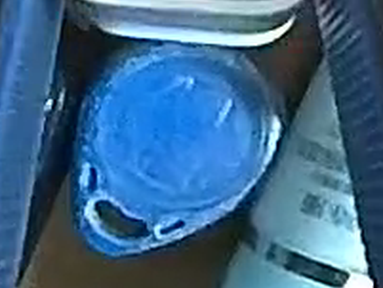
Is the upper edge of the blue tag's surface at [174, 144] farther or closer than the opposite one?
Closer
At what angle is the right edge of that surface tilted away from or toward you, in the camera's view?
Away by 3 deg
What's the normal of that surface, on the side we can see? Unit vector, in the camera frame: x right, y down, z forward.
x=0.07, y=0.30, z=-0.95
